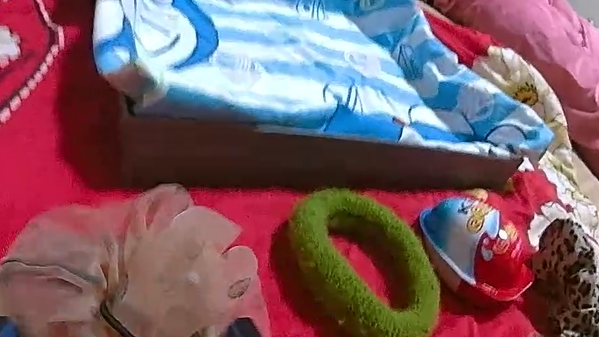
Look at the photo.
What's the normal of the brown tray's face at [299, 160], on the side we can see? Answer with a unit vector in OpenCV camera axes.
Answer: (0.40, 0.62, -0.67)
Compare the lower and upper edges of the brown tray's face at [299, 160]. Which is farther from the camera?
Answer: The lower edge
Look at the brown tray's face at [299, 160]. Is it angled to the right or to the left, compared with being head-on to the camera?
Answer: To the right
